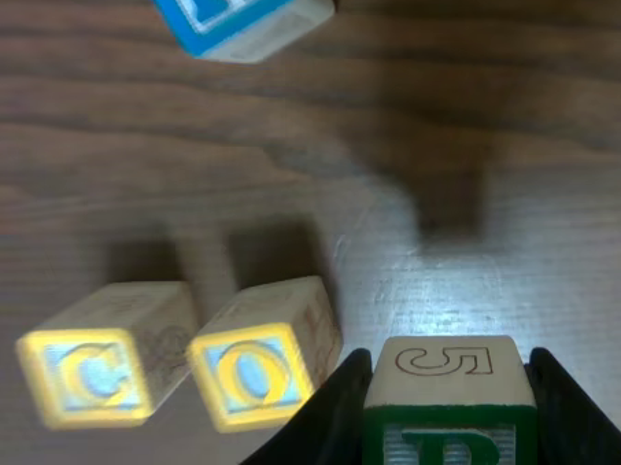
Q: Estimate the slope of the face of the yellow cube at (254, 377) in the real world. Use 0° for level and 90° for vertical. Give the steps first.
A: Normal (right, down, forward): (-0.28, 0.32, -0.91)
Up: (-0.29, 0.32, -0.90)
Result: 1 degree
